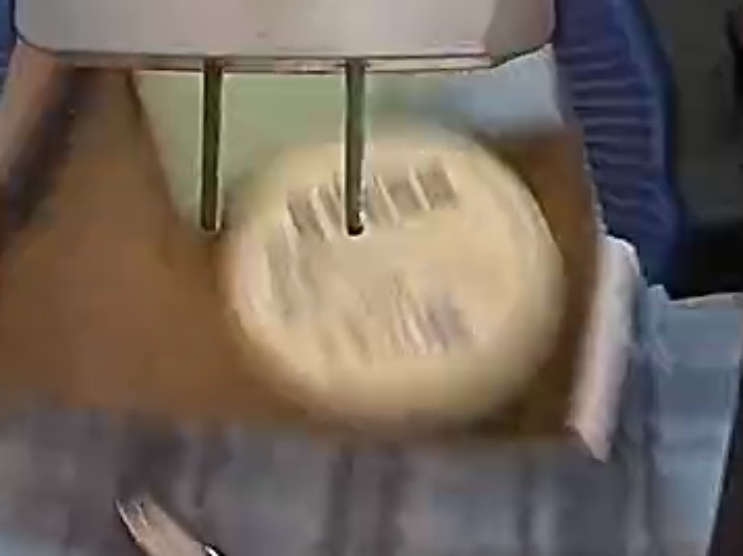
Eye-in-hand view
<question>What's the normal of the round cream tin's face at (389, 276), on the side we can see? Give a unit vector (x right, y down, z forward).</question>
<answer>x=-0.12, y=-0.25, z=-0.96</answer>
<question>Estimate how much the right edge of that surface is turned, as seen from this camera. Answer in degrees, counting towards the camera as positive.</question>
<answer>6</answer>
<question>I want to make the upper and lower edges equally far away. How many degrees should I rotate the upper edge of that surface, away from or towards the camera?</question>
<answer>Turn it 15 deg towards the camera</answer>
